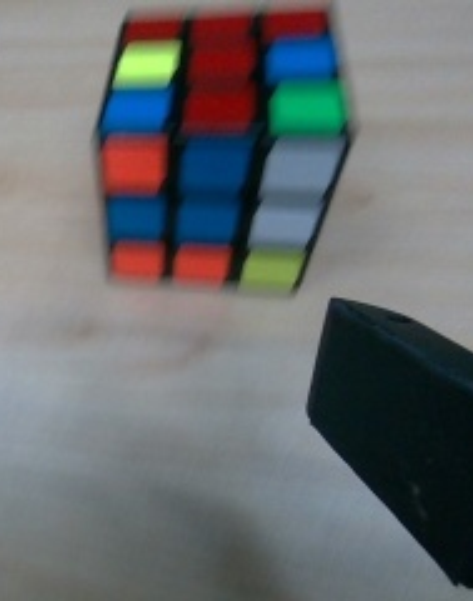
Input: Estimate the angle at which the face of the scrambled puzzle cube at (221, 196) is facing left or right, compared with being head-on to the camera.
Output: 0°
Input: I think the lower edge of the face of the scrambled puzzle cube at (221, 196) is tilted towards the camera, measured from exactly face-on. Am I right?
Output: no
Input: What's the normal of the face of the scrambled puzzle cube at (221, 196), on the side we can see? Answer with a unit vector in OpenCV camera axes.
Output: x=0.00, y=0.79, z=-0.61
